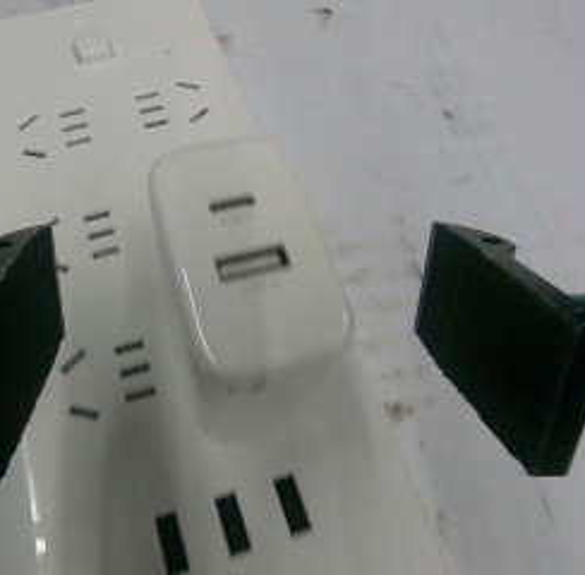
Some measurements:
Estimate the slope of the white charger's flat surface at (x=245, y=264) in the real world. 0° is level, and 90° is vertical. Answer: 2 deg.
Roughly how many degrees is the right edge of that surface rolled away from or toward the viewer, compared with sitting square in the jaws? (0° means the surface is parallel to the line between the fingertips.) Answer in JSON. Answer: {"direction": "toward", "degrees": 3}
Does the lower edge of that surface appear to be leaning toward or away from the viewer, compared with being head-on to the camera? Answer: Toward.
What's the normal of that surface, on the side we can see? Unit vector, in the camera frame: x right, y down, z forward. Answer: x=0.12, y=-0.43, z=-0.90
